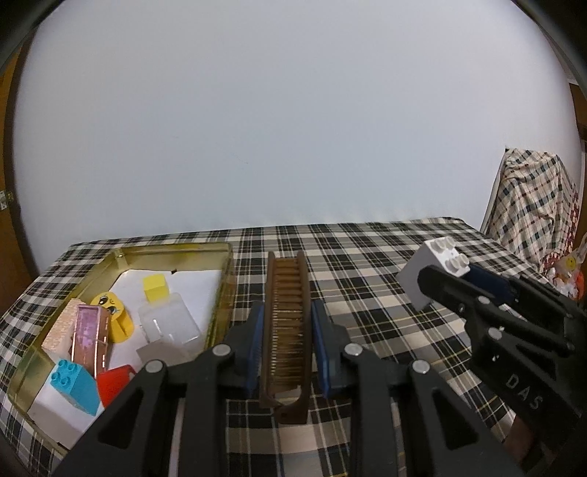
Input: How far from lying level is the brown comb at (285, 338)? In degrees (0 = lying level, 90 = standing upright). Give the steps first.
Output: Ends: upper (288, 251); lower (281, 424)
Axis, lower to upper (right, down, forward): x=0.01, y=-0.75, z=0.66
Up: x=0.03, y=-0.91, z=-0.42
Result: 24°
